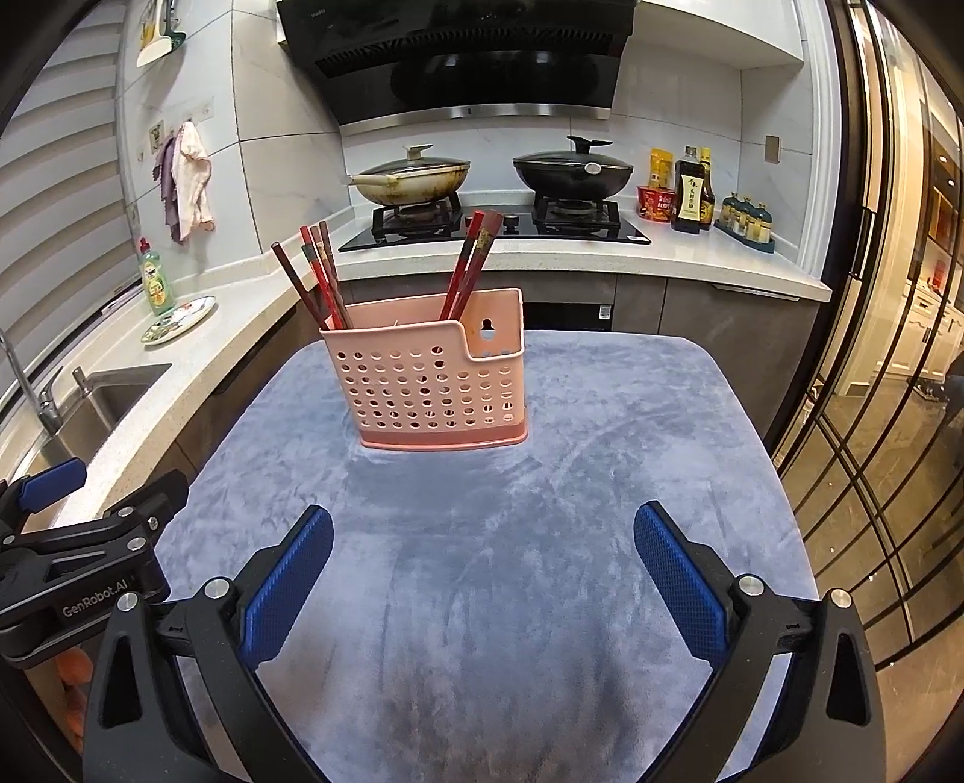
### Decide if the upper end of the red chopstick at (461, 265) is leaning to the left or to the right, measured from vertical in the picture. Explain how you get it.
Ends: upper (480, 210); lower (442, 321)
Result: to the right

